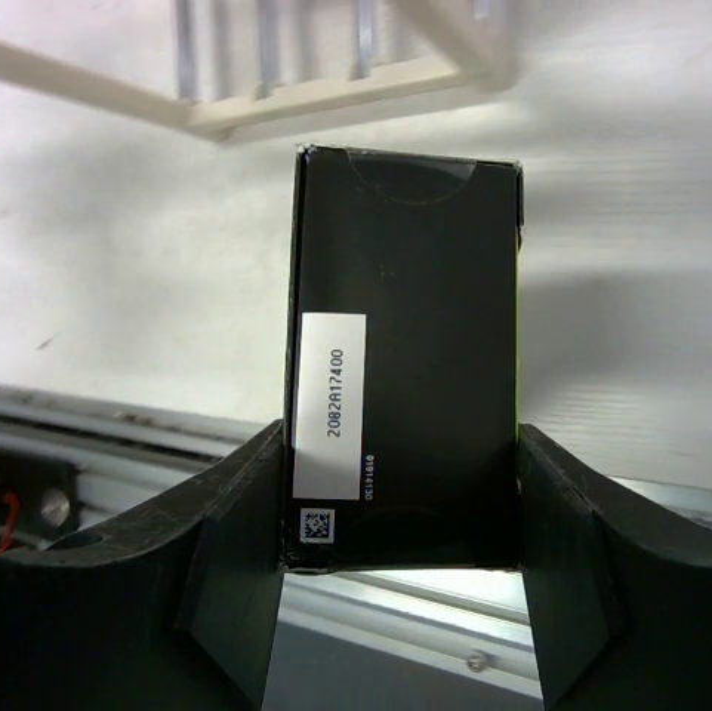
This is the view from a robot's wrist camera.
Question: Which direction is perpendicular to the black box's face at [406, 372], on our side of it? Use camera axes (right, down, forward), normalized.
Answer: [0.02, -0.11, -0.99]

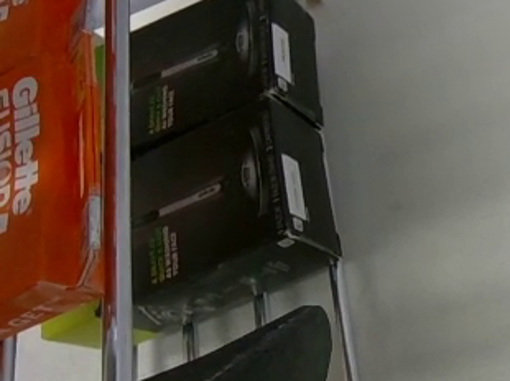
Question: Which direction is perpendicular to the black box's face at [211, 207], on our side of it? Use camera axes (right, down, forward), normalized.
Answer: [-0.62, -0.34, -0.71]

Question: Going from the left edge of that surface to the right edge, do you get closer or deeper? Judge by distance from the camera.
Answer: closer

